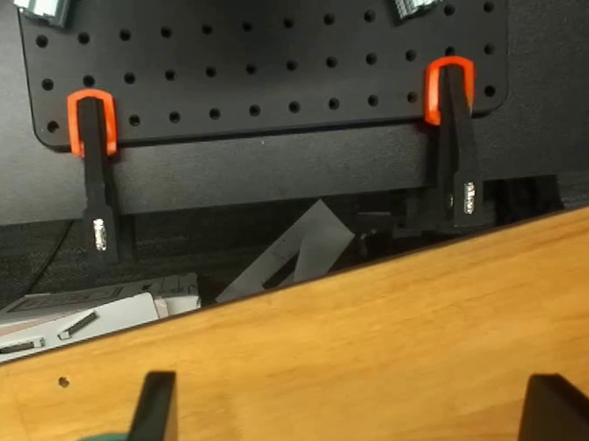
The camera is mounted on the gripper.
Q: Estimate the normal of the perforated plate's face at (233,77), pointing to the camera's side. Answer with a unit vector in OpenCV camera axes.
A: (0.18, 0.01, -0.98)
